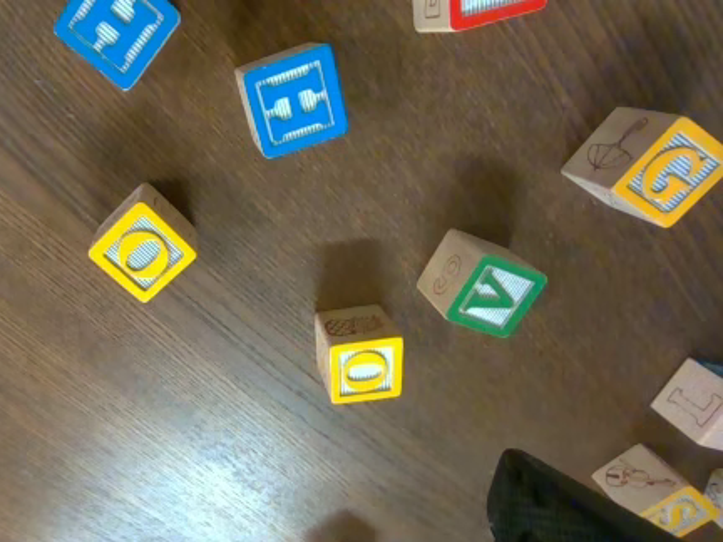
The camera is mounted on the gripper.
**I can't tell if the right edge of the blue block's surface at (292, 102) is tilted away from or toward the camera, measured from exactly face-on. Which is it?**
Away from the camera

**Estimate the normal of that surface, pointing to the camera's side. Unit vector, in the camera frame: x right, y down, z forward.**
(0.27, 0.37, -0.89)

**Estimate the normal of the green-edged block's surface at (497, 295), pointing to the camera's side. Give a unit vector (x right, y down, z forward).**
(0.28, 0.39, -0.88)

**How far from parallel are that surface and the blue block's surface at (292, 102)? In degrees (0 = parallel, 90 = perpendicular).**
1 degree

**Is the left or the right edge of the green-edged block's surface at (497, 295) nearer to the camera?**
The left edge

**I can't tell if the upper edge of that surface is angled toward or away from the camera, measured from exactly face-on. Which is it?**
Toward the camera

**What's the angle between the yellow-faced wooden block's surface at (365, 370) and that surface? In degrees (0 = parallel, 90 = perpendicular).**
1 degree

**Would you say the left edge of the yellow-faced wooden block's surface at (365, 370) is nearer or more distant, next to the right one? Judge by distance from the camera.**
Nearer

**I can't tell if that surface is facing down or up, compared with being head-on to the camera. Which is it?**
Down

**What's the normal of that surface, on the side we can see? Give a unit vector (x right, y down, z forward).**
(0.28, 0.40, -0.87)

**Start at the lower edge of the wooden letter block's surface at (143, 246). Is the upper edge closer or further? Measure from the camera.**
Closer

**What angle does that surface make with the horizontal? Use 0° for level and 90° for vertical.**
1 degree

